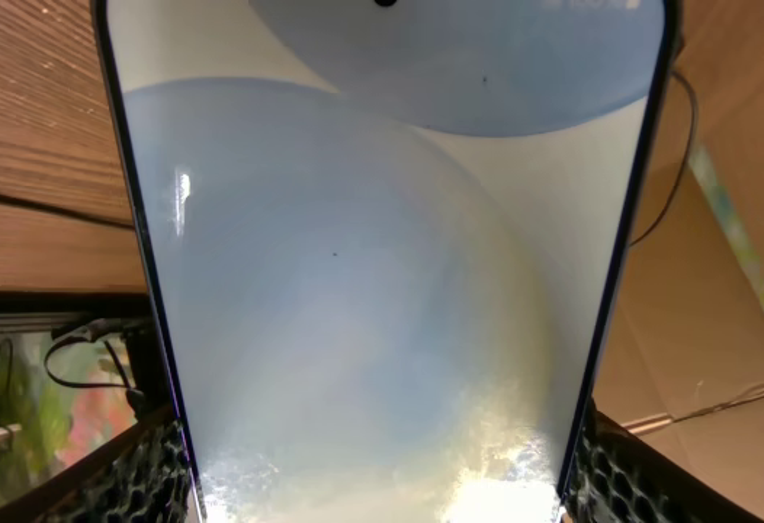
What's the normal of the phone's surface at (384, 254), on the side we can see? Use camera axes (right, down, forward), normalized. [-0.02, 0.39, -0.92]
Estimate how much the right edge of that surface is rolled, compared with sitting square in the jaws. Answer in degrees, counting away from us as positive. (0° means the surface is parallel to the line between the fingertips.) 0
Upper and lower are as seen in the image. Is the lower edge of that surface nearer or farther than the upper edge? Farther
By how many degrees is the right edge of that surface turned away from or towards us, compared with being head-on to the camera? Towards us by 1°
